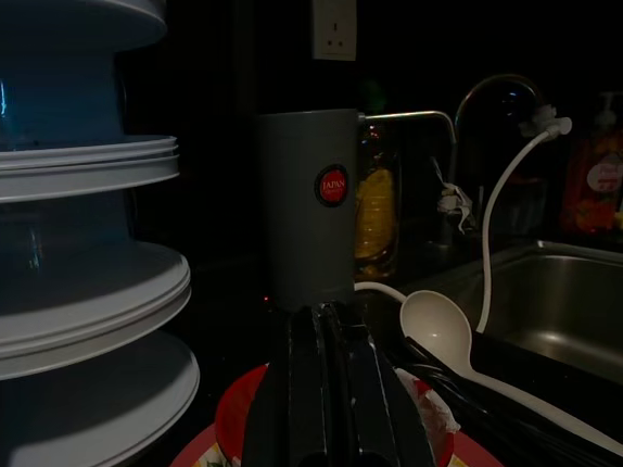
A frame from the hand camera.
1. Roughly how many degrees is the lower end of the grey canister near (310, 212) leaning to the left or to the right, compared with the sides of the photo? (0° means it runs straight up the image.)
To the right by 2°.
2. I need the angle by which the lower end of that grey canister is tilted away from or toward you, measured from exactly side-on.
Away from me by 15°.
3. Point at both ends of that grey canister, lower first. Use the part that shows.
(313, 309) and (307, 112)
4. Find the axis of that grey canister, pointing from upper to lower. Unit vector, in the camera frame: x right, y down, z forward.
x=0.03, y=0.96, z=0.29
